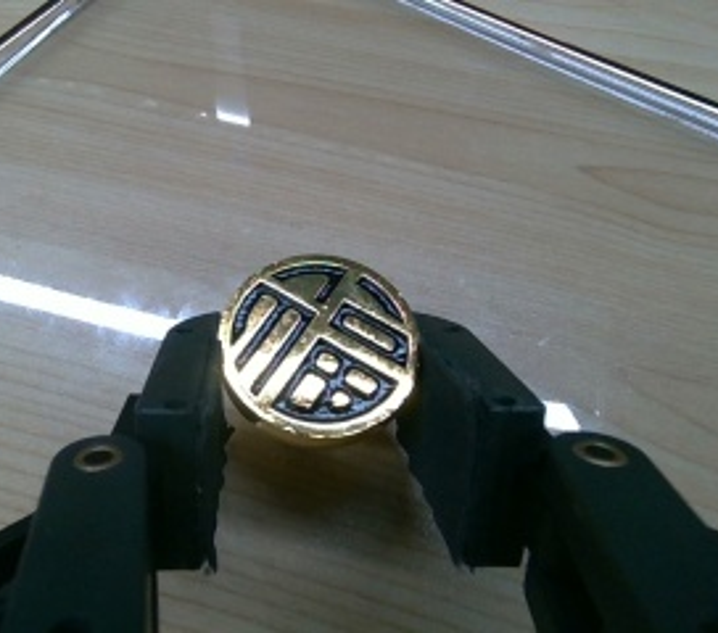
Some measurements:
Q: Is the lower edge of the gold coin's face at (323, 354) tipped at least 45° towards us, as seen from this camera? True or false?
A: false
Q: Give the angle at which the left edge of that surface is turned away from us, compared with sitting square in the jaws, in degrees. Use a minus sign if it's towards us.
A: 4
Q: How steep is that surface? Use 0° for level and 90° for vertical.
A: 4°
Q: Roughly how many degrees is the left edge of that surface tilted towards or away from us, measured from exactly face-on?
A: 2° towards us
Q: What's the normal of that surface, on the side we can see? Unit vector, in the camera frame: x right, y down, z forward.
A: (0.09, -0.44, -0.89)
